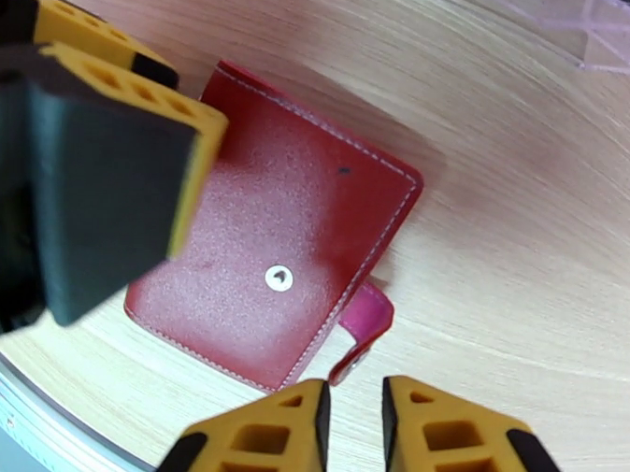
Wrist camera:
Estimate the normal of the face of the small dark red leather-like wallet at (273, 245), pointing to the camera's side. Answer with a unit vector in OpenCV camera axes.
x=-0.06, y=0.32, z=-0.95
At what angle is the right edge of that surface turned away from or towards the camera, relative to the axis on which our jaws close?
away by 2 degrees
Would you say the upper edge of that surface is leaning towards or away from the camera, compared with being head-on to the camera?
towards
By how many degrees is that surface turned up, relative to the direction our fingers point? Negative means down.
14
